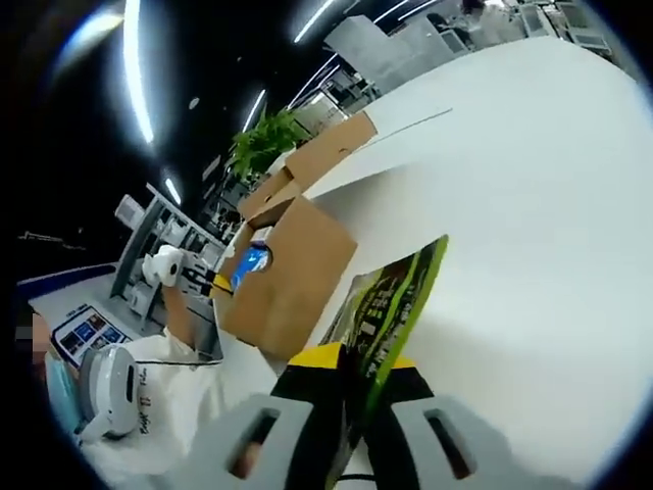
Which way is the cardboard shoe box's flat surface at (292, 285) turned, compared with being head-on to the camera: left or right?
right

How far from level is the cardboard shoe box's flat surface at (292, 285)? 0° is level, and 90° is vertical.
90 deg

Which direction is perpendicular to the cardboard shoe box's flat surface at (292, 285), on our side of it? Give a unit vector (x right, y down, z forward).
[0.52, 0.01, -0.86]

